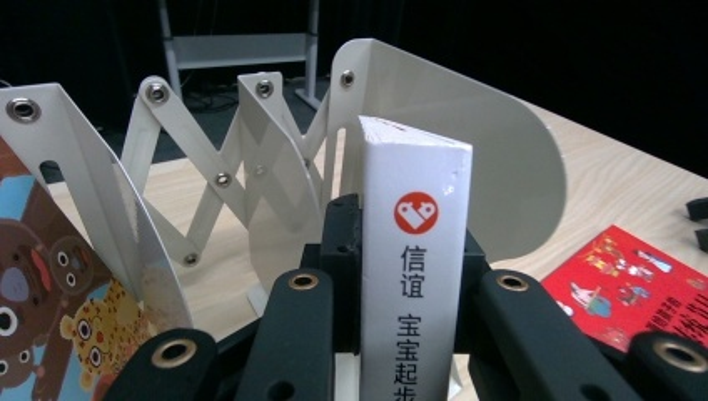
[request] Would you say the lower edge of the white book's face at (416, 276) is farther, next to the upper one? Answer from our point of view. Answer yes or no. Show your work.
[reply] Normal (right, down, forward): x=-0.01, y=0.25, z=-0.97
Result: Yes.
